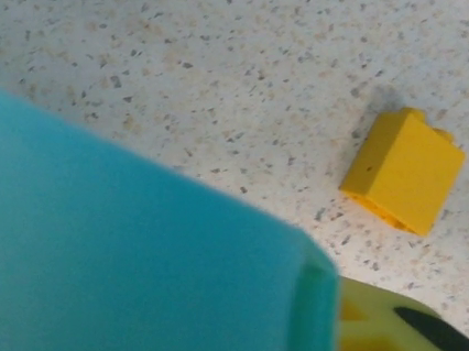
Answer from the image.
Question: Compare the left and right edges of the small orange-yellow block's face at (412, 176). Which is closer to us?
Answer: Left.

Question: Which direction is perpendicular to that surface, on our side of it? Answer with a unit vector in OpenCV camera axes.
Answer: (0.42, 0.11, -0.90)

